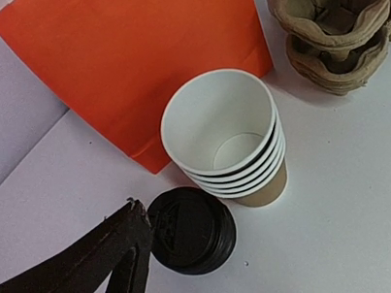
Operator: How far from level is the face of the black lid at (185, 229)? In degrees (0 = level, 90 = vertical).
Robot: 4 deg
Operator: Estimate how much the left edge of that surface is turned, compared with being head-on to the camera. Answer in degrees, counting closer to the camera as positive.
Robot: -27
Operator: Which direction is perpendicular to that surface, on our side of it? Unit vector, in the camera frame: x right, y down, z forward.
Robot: x=-0.41, y=-0.35, z=-0.84
